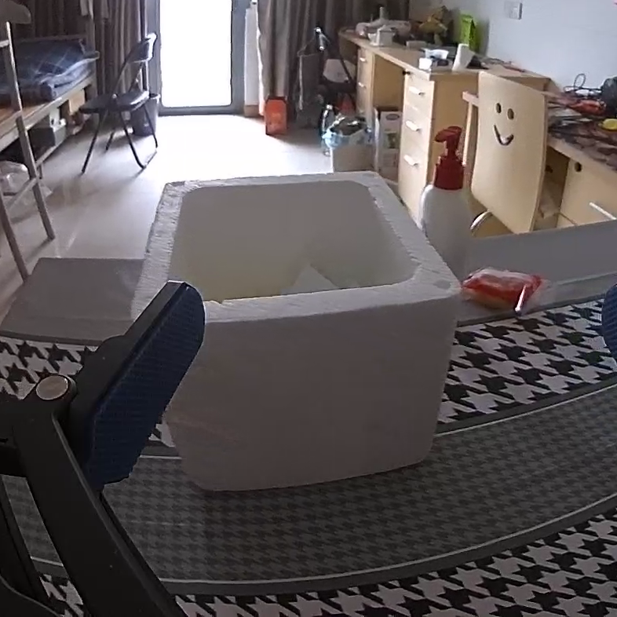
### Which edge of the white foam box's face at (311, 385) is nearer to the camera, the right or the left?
left

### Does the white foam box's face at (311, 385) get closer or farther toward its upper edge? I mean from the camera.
closer

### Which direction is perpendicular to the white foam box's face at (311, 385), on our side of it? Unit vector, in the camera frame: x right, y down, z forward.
[0.16, 0.61, -0.77]

